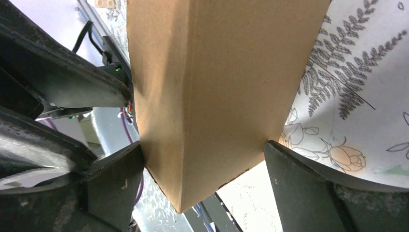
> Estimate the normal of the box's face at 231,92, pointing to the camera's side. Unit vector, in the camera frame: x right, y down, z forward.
[0.64, 0.45, -0.63]
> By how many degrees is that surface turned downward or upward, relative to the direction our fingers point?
13 degrees upward
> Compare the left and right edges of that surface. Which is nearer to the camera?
The left edge
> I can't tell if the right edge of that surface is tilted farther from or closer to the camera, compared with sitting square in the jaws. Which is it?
Farther from the camera
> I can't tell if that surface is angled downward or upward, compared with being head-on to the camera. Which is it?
Downward
